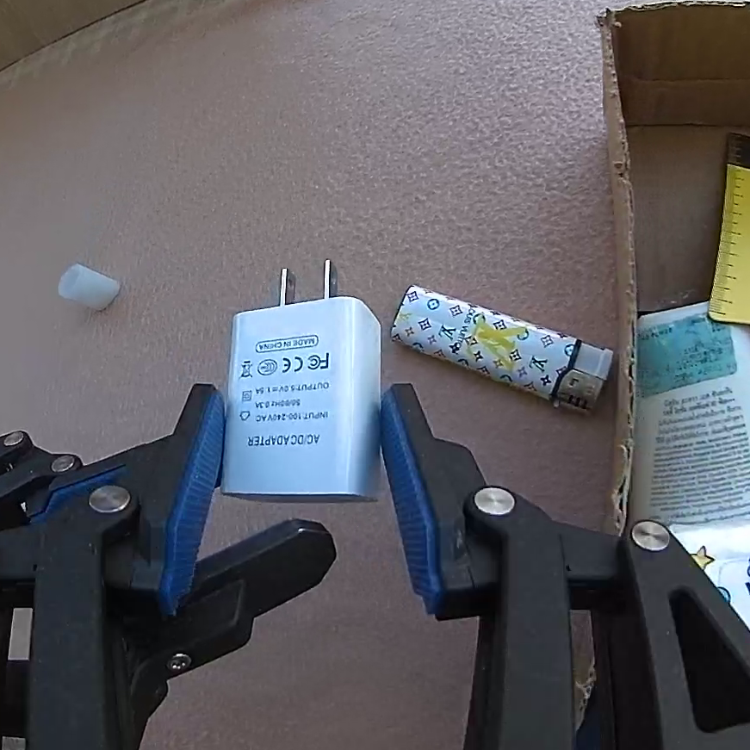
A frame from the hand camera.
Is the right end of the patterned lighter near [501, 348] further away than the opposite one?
Nope.
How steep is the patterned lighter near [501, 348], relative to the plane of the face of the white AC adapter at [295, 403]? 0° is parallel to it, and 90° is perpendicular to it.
2°.
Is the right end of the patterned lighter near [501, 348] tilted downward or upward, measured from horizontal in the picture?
Down.
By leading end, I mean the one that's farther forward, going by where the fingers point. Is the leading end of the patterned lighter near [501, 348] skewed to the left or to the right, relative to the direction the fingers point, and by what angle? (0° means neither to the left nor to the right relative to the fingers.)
53° left.
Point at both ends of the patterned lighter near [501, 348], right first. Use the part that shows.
[604, 387] and [396, 309]
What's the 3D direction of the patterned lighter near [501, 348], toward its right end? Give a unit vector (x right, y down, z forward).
(0.85, 0.39, -0.36)
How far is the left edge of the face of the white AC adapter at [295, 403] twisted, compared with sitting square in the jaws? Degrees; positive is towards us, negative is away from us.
-21
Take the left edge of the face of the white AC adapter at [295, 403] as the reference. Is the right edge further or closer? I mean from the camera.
Closer.
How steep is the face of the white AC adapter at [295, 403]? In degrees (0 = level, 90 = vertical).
7°.
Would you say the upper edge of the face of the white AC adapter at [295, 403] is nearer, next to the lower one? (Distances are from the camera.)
Nope.
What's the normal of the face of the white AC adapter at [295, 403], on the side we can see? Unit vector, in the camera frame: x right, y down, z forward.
(-0.24, -0.27, -0.93)
